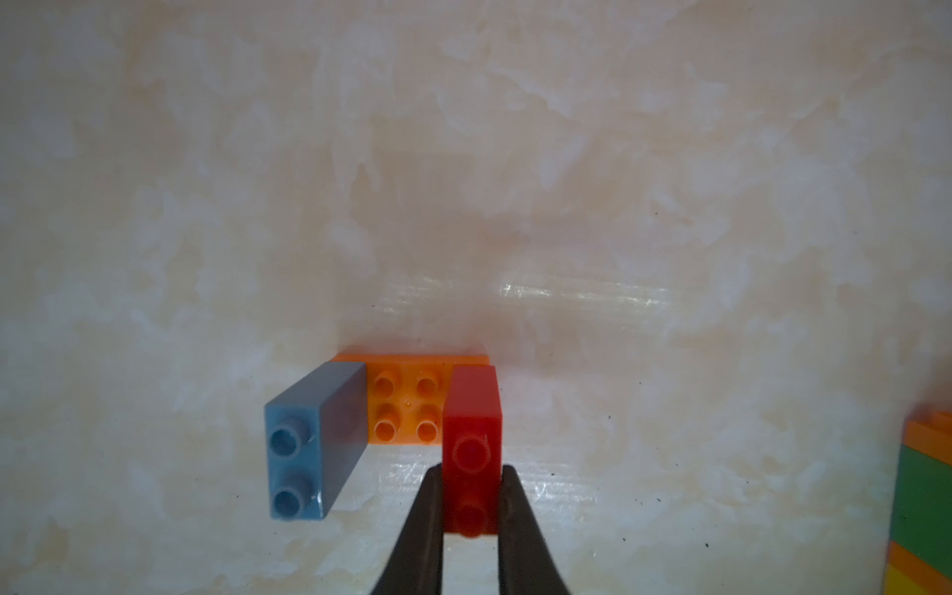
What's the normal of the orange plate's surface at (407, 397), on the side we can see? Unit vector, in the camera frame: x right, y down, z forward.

[0.01, 0.06, -1.00]

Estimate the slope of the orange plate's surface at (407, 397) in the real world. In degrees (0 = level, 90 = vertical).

3 deg.

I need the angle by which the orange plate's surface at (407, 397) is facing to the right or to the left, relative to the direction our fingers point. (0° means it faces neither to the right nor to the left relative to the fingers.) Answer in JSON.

{"direction": "left", "degrees": 1}

